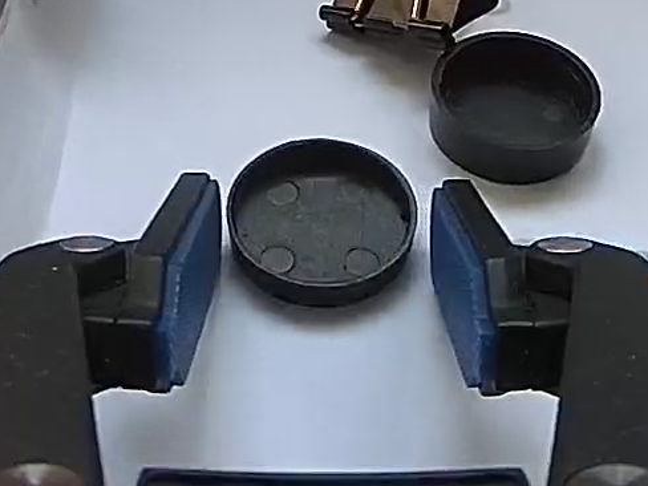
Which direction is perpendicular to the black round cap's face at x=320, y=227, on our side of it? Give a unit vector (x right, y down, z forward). [0.02, -0.59, -0.80]
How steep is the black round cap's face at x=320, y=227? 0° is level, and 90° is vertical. 1°
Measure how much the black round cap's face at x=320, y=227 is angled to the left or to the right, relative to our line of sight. 1° right
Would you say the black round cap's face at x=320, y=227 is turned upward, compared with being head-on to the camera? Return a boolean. true
